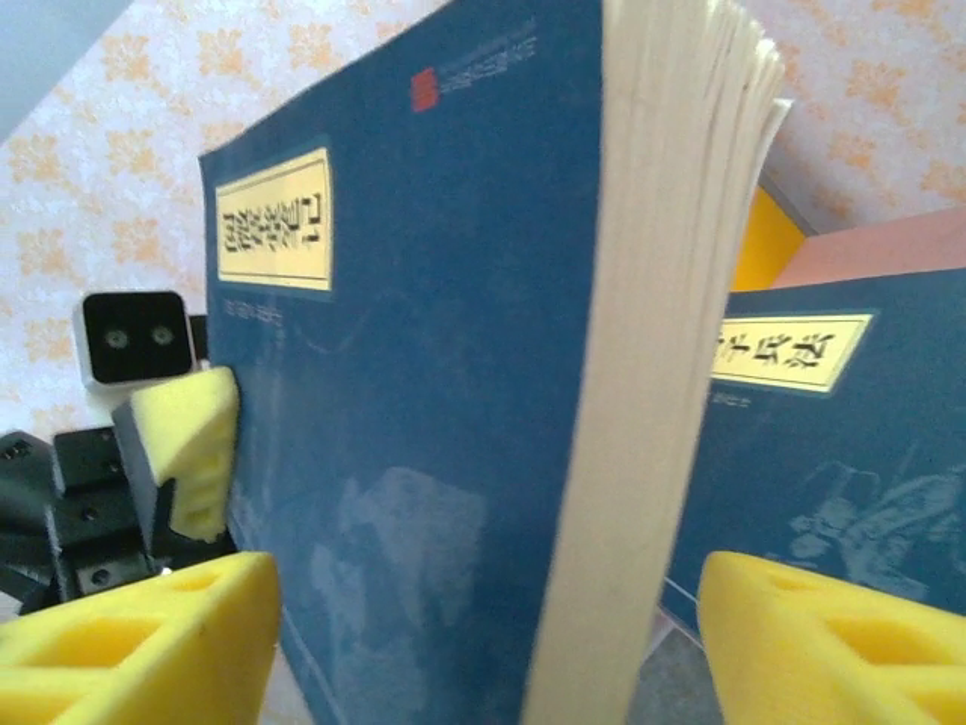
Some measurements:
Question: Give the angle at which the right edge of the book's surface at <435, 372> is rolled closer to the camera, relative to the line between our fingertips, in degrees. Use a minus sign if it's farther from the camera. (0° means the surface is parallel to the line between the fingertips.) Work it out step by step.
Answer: Normal (right, down, forward): x=-0.80, y=0.07, z=-0.59
Line between the fingertips: x=1.00, y=0.00, z=-0.01
Result: 53

